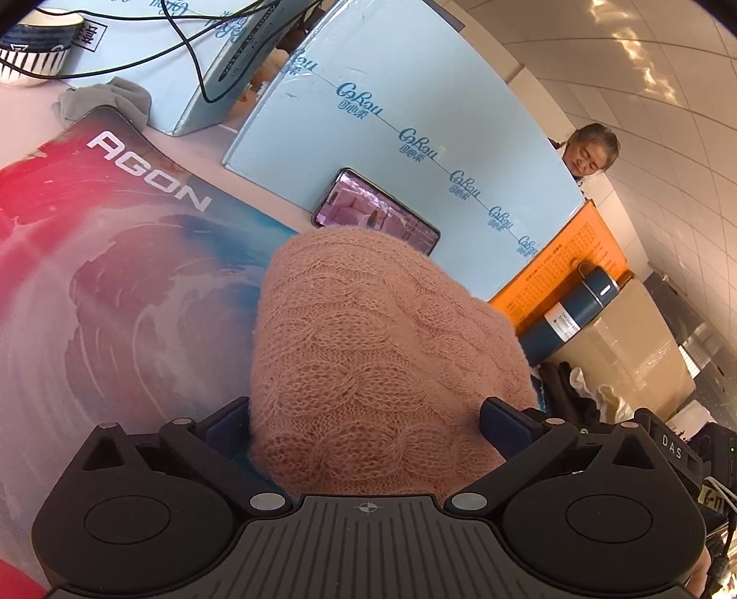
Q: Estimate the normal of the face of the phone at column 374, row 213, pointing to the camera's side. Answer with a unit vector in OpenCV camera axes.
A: x=0.38, y=0.39, z=-0.84
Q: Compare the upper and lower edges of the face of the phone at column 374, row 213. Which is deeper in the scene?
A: Lower
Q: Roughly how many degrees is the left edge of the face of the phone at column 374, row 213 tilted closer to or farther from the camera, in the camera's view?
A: 24° closer
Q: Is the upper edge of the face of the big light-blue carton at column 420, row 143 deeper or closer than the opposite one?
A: Closer
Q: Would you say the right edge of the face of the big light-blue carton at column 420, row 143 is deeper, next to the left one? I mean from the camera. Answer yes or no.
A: Yes
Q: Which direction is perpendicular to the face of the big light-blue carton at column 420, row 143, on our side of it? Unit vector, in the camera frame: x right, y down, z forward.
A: x=0.23, y=0.64, z=-0.74
